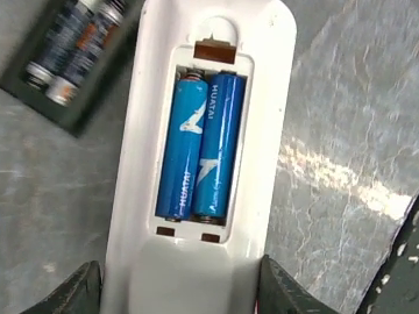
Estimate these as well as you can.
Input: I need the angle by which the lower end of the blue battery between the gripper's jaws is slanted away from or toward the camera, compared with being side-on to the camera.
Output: toward the camera by 8 degrees
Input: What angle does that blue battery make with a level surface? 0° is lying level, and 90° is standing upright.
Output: 2 degrees
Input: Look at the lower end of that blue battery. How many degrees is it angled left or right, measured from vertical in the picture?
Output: left by 8 degrees
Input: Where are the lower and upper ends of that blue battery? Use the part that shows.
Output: (172,220) and (193,70)
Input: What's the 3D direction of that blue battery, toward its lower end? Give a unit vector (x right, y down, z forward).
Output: [-0.13, 0.98, -0.12]
